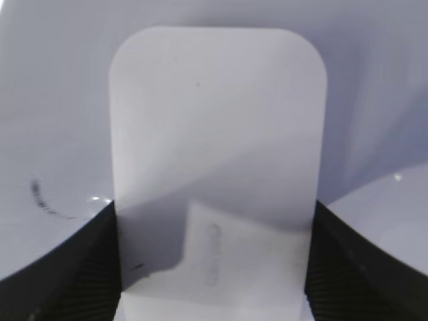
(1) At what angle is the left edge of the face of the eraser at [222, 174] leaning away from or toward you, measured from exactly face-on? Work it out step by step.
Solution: Normal (right, down, forward): [-0.02, 0.29, -0.96]
Result: 0°
